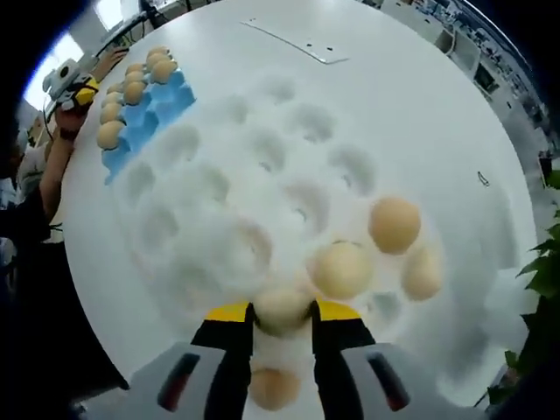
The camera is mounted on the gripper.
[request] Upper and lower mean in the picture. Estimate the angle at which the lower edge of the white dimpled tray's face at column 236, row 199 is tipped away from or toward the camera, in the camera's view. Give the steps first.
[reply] Normal (right, down, forward): (-0.03, -0.19, -0.98)
Result: Toward the camera by 15 degrees.
